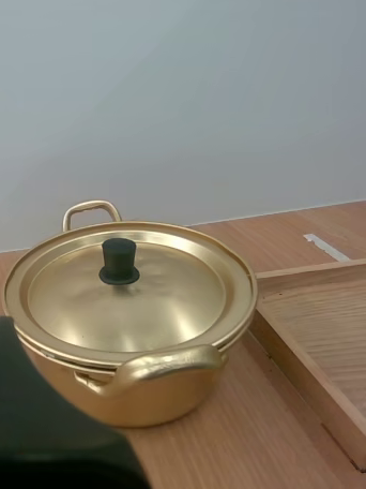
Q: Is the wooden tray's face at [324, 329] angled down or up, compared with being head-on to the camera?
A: up
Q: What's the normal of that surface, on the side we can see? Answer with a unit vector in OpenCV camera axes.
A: [0.02, -0.87, -0.48]
